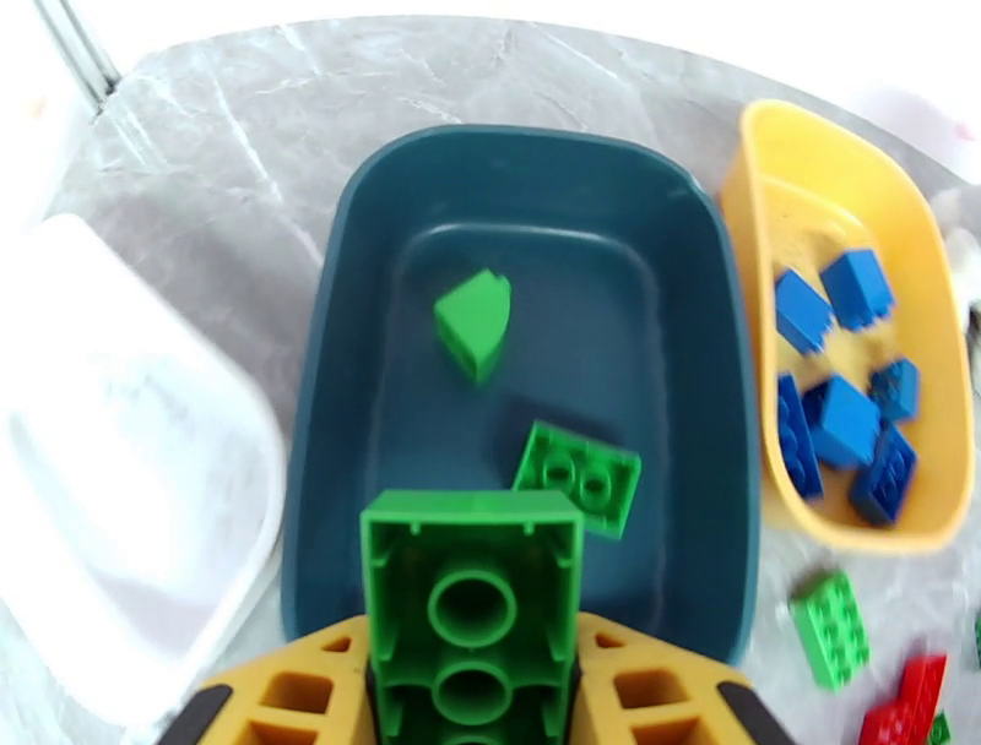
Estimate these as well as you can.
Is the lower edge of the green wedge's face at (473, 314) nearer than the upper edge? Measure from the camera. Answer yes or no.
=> Yes.
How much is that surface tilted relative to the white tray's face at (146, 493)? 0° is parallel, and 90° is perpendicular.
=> 1°.
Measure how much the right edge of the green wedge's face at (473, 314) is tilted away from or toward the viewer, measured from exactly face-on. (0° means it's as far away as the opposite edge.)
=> 1° away from the viewer.
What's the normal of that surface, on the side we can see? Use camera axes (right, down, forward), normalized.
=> [0.04, -0.29, -0.96]
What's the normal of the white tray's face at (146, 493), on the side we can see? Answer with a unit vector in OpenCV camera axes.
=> [0.05, -0.30, -0.95]
